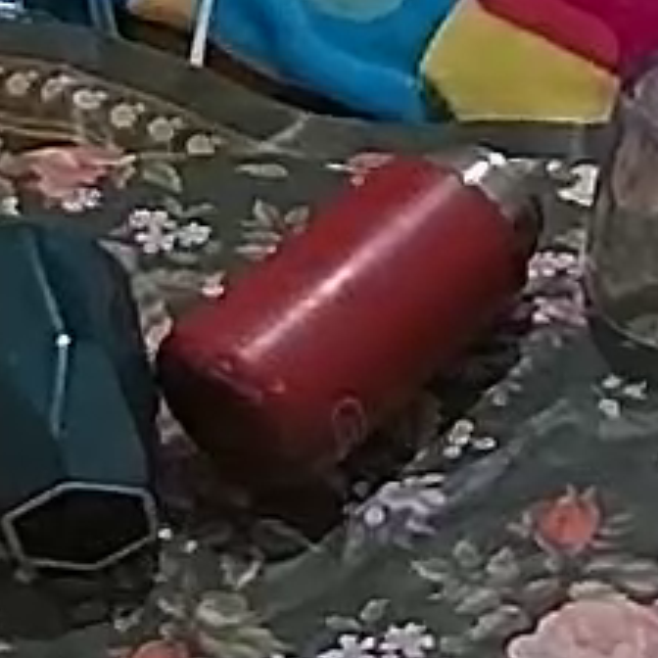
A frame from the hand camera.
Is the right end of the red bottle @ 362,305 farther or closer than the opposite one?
Farther.

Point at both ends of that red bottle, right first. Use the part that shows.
520,159 and 201,445

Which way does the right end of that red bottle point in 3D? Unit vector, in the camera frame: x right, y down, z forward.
[0.63, -0.60, 0.49]

